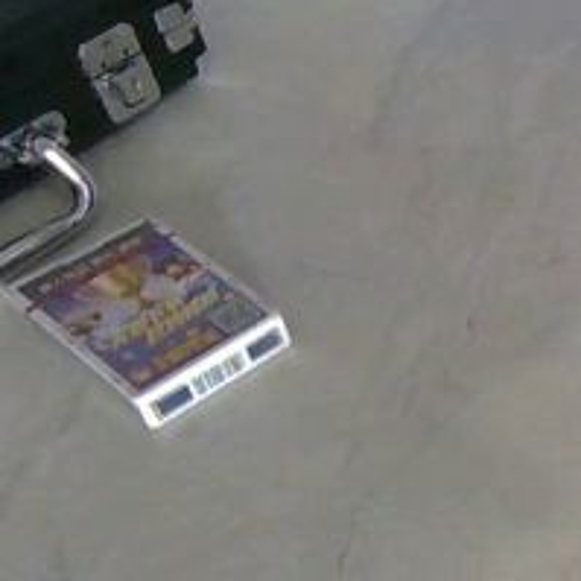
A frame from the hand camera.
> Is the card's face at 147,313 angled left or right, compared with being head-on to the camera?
left
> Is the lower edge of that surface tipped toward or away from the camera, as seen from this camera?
toward the camera
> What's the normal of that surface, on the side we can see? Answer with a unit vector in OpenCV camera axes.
x=-0.25, y=-0.68, z=-0.69
